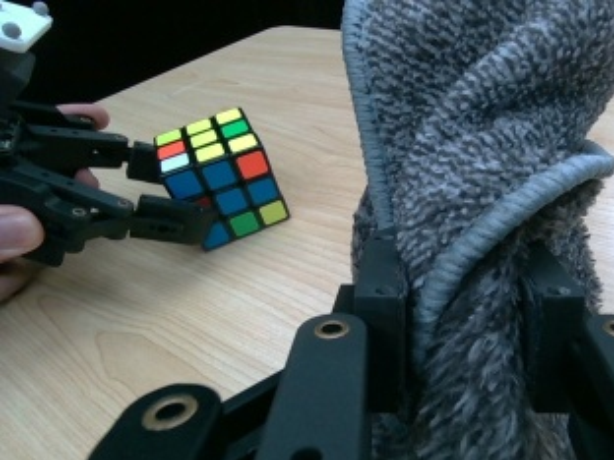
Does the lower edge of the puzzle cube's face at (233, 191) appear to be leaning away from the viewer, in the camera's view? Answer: Yep.
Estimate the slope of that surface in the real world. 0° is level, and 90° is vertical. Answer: 89°.
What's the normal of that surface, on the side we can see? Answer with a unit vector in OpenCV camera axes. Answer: (0.31, 0.52, -0.79)
